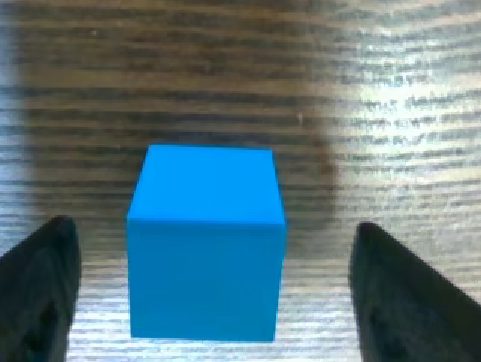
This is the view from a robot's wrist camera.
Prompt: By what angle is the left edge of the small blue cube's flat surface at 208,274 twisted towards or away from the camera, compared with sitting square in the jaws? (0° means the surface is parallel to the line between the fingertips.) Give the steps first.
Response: Normal (right, down, forward): [0.03, 0.47, -0.88]
Line between the fingertips: [1.00, 0.01, -0.03]
Result: Towards the camera by 4 degrees

